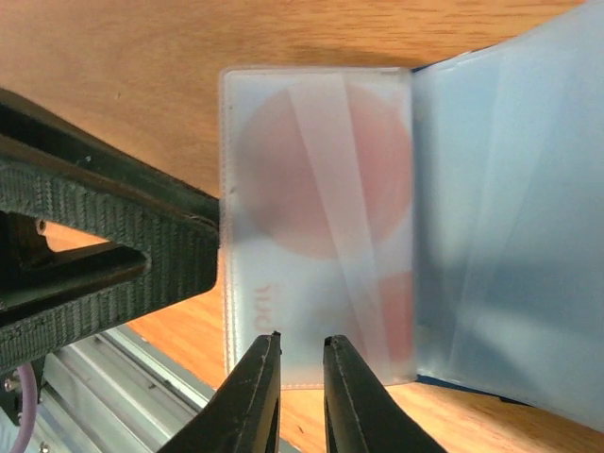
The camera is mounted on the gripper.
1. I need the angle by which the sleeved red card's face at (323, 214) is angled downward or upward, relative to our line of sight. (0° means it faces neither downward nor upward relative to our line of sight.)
up by 4°
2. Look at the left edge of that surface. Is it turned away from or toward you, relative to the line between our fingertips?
toward
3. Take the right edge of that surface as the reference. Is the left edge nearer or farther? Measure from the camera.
nearer
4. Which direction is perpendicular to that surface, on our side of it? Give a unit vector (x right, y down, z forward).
[0.16, -0.03, -0.99]
